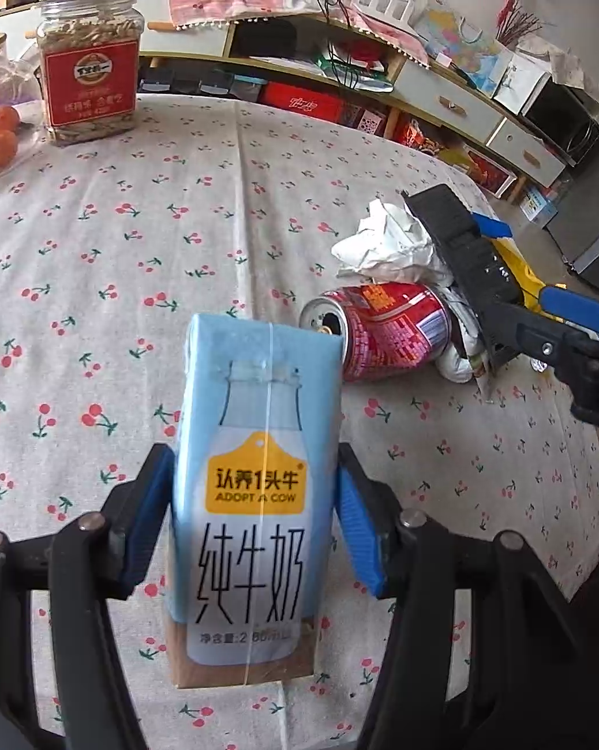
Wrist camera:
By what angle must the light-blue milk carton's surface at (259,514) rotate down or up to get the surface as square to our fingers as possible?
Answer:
Turn it 30 deg down
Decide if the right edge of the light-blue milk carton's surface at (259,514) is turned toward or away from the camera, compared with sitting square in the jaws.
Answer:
Away from the camera
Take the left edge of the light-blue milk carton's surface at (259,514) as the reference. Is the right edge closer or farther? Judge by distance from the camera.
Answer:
Farther
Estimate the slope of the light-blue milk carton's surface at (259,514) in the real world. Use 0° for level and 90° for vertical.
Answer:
12 deg
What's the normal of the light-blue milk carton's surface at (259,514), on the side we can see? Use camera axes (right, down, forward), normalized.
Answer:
[0.34, -0.21, -0.92]
